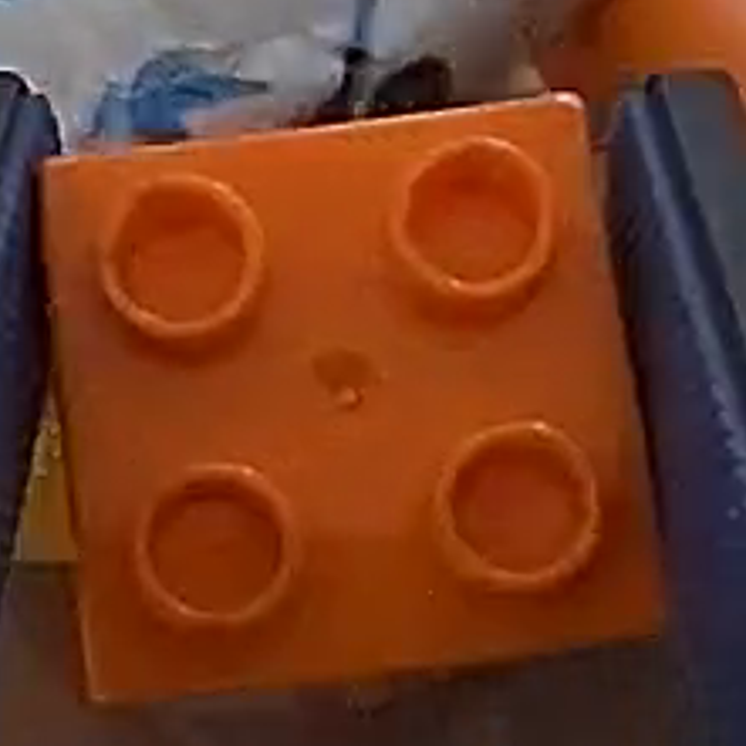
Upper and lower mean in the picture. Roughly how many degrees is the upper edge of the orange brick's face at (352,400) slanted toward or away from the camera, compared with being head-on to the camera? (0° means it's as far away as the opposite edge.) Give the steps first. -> Normal (right, down, forward): [0.06, -0.11, -0.99]
Result: 5° away.
